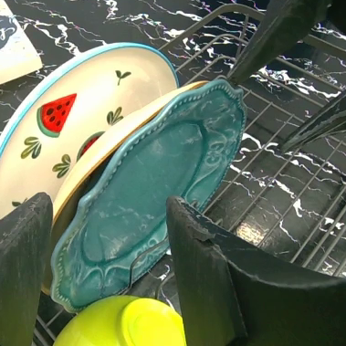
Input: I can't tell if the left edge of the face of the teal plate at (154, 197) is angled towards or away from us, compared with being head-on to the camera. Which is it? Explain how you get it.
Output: Normal (right, down, forward): [0.67, 0.56, -0.49]
Result: Towards.
